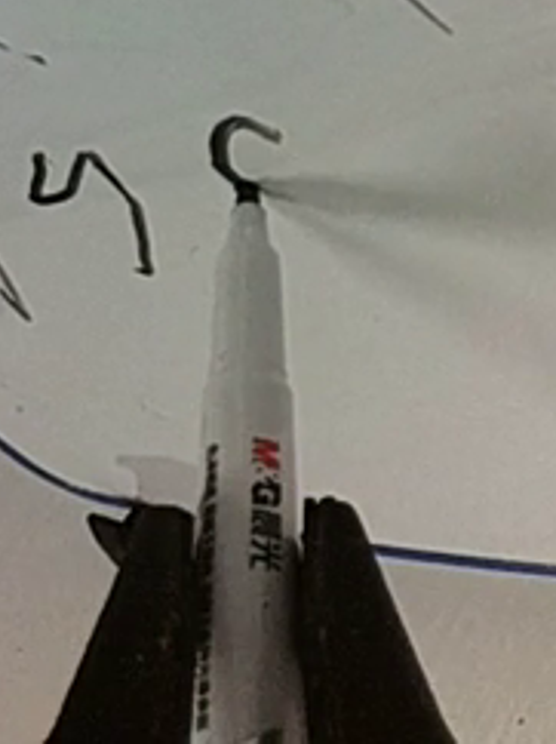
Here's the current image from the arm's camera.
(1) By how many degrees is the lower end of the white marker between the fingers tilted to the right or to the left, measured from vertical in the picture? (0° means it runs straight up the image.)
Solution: 0°.
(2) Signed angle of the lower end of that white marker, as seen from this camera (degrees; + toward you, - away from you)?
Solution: 48
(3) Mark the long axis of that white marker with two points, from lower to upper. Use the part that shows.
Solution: x=249, y=742 and x=246, y=152
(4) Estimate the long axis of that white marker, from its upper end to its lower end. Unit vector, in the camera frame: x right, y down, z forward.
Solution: x=0.03, y=0.67, z=-0.74
